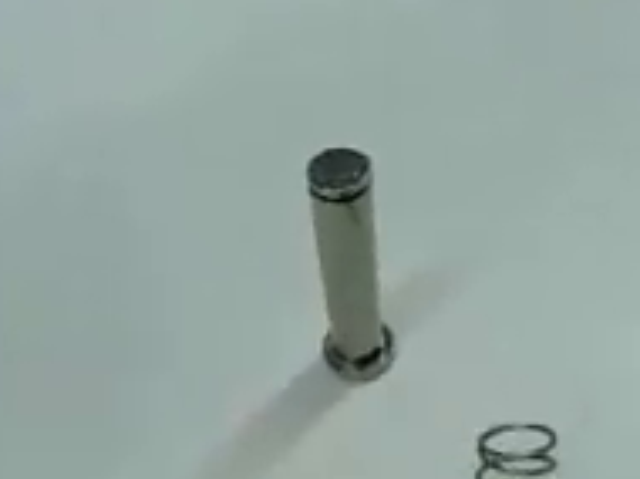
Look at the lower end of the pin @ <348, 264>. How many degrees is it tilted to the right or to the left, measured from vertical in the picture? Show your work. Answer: Ends: lower <363, 380>; upper <337, 148>
Result: 6° to the right.
